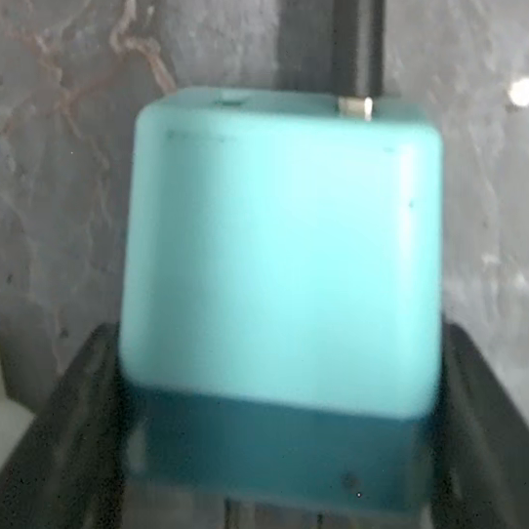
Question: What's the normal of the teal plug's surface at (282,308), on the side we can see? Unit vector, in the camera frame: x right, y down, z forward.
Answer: (-0.16, 0.26, -0.95)

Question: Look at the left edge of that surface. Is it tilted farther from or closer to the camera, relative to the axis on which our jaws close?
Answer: farther

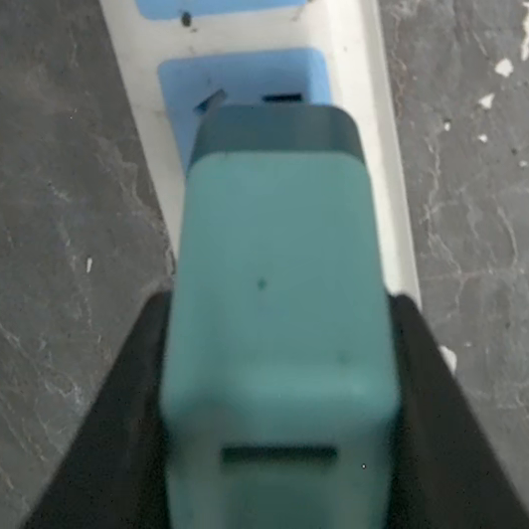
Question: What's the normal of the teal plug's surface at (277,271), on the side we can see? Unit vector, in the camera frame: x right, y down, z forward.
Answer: (-0.06, -0.59, -0.80)

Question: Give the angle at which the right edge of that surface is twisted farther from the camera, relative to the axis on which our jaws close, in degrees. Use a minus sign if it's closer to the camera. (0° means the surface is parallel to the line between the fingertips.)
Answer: -3

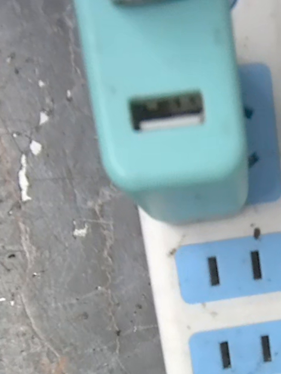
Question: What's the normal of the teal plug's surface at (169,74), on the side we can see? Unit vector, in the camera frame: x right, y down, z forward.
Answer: (-0.21, -0.13, -0.97)

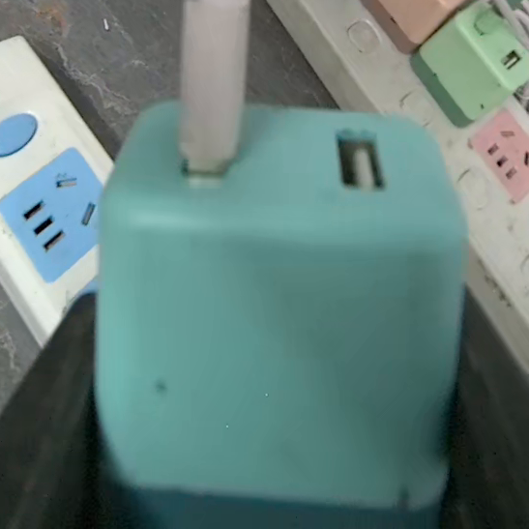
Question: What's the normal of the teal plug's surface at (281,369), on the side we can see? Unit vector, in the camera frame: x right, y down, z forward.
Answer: (-0.03, 0.56, -0.82)

